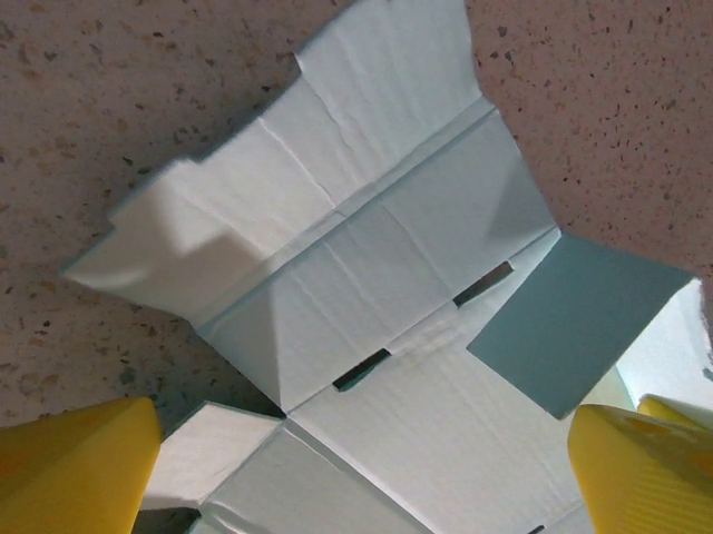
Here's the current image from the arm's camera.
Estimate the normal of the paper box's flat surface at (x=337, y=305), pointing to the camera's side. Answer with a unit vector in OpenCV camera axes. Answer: (0.26, 0.36, -0.89)
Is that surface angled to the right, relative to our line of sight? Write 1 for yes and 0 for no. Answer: 1
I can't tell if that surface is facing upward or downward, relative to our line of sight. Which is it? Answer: downward
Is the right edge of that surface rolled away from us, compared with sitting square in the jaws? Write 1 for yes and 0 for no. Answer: 1
